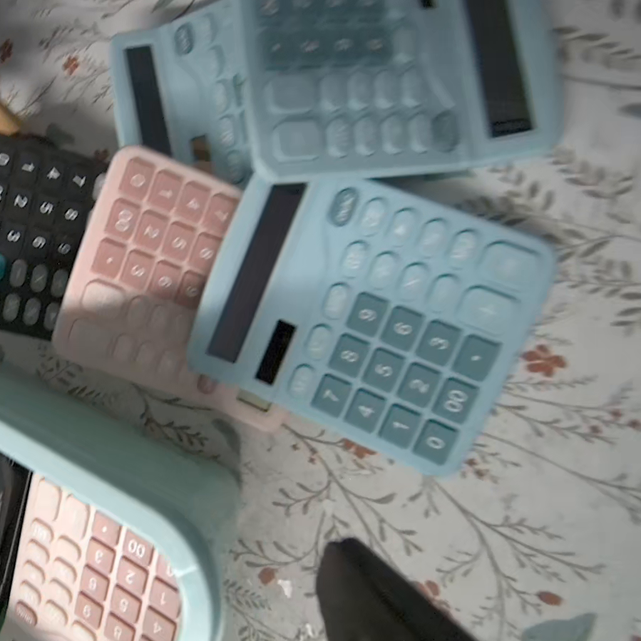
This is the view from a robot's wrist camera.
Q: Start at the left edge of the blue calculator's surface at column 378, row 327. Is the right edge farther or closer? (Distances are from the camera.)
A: farther
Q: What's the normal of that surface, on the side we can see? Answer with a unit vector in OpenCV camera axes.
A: (0.20, 0.10, -0.97)
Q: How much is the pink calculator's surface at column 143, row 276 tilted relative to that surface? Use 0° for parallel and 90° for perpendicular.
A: 21 degrees
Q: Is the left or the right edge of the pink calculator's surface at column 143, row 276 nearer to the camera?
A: the left edge
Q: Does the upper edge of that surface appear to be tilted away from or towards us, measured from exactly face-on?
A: towards
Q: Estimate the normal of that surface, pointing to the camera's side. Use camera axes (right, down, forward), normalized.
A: (0.51, 0.22, -0.83)
